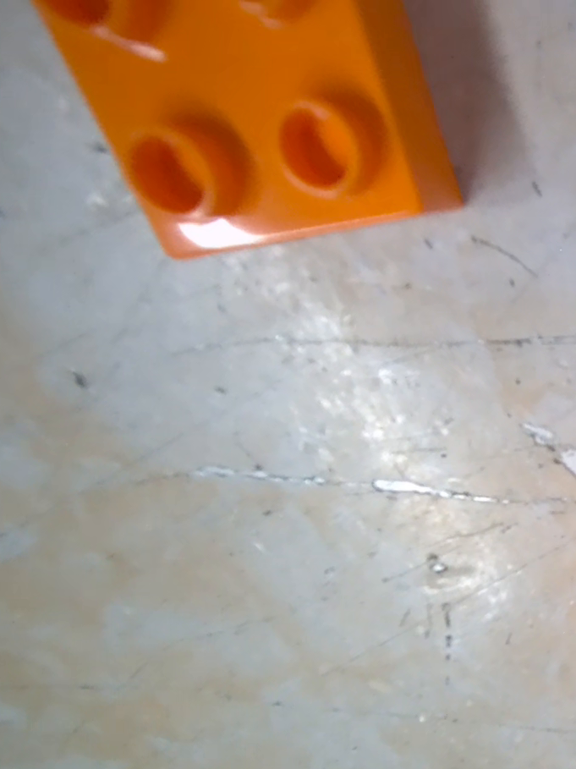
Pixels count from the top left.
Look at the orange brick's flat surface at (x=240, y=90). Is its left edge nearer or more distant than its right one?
More distant

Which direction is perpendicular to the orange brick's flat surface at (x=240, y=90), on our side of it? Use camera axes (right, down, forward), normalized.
[-0.45, 0.36, -0.82]

